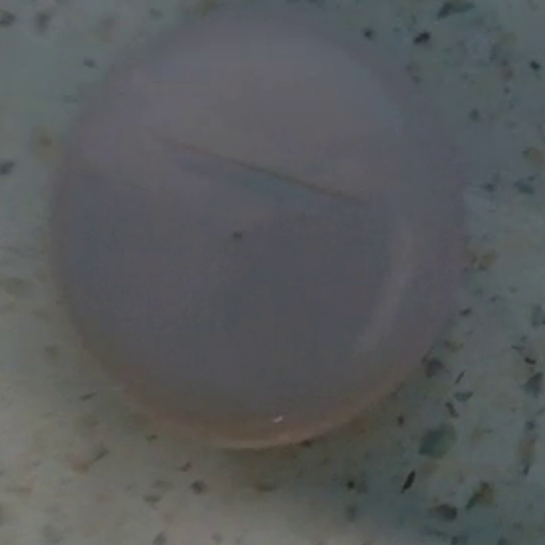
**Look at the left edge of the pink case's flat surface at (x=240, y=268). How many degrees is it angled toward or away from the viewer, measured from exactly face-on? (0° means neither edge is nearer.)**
away by 5 degrees

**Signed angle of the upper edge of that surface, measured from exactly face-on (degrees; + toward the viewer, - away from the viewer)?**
0

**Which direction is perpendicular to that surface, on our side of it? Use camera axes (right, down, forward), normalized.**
(-0.05, 0.01, -1.00)

